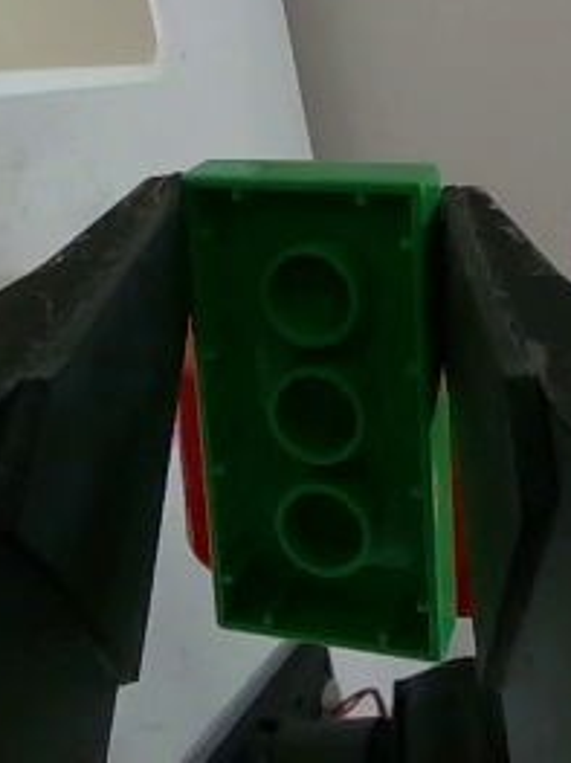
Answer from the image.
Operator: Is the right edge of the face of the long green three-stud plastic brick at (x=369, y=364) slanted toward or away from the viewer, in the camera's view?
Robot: toward
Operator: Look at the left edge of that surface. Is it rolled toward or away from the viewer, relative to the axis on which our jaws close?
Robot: away
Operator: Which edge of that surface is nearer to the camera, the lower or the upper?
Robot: upper
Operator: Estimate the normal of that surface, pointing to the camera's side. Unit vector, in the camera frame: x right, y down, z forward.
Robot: [-0.28, 0.37, -0.89]
